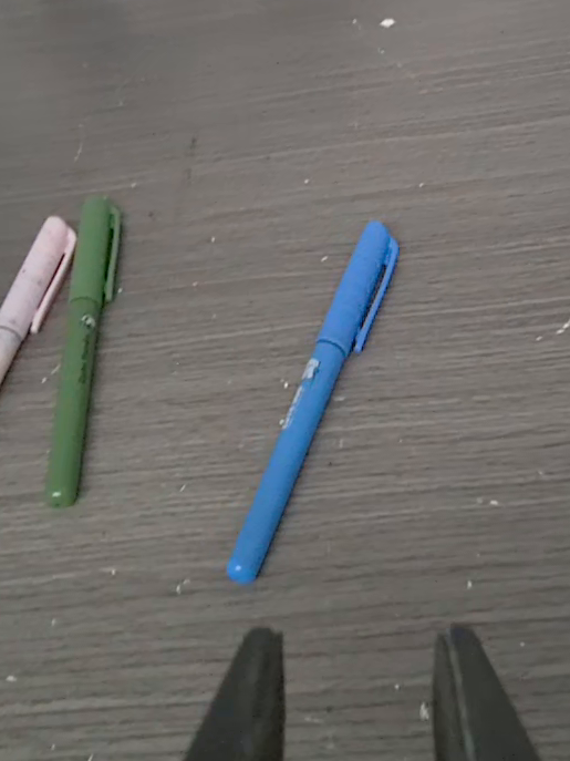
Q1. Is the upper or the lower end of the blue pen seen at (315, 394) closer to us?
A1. The lower end

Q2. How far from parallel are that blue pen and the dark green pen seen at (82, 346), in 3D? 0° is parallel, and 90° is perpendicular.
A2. 28 degrees

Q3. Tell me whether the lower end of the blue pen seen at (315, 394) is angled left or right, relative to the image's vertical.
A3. Left

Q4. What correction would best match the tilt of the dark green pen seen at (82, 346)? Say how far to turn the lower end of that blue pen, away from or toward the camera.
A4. Turn it toward the camera by 8 degrees

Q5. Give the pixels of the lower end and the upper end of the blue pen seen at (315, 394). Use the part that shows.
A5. (234, 580) and (388, 226)

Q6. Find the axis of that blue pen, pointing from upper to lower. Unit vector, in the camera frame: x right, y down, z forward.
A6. [-0.41, 0.82, -0.40]

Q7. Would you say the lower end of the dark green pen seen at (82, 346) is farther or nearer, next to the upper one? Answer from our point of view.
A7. Nearer

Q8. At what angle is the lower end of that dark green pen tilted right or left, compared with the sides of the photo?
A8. Left by 9 degrees

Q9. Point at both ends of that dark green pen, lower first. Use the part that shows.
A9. (57, 506) and (105, 196)

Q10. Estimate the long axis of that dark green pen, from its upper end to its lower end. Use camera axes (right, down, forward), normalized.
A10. [0.06, 0.84, -0.55]

